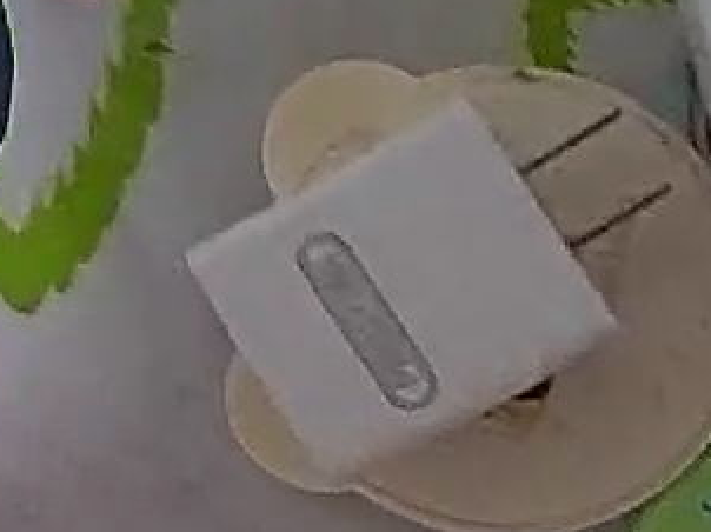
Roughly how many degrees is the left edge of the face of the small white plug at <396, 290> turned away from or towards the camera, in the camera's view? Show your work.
Normal (right, down, forward): x=-0.15, y=0.06, z=-0.99
Result: 7 degrees away.
